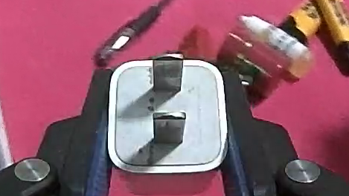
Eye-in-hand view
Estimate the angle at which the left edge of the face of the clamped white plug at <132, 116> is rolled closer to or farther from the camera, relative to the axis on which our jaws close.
1° farther
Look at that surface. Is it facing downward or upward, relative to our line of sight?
Up
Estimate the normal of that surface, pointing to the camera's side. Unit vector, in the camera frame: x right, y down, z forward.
[0.02, -0.49, -0.87]
